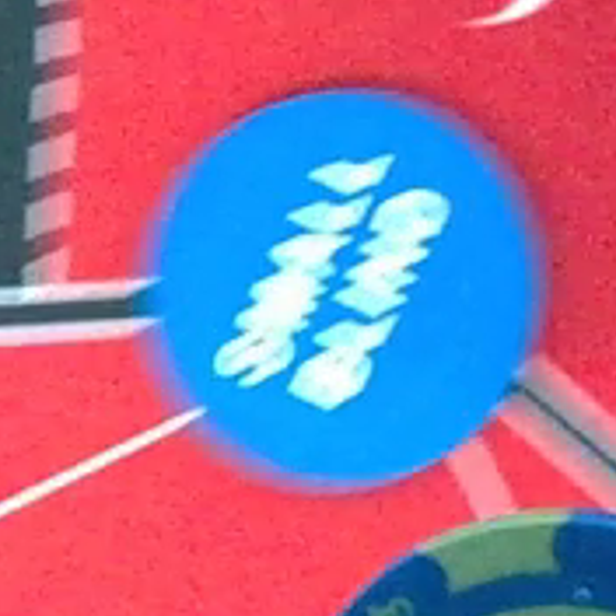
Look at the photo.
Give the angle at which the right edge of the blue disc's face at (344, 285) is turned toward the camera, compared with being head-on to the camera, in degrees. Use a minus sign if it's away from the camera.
8
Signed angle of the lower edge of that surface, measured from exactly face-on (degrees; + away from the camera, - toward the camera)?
-8
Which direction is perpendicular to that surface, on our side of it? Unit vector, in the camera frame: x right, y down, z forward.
[-0.16, -0.11, -0.98]
